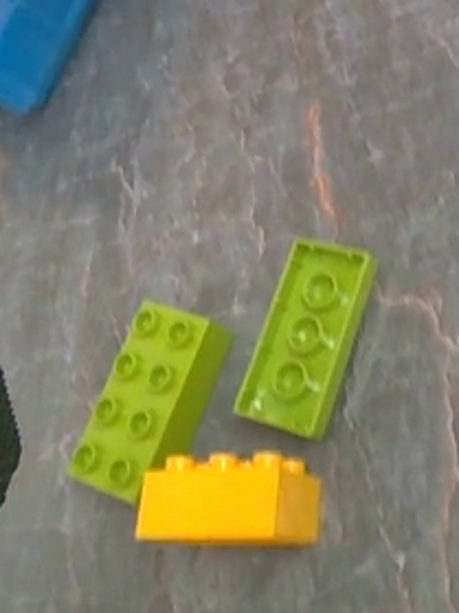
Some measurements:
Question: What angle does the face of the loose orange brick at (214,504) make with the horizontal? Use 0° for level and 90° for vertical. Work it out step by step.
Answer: Normal (right, down, forward): x=-0.50, y=-0.24, z=-0.83
Up: x=-0.50, y=-0.28, z=-0.82
Result: 3 deg

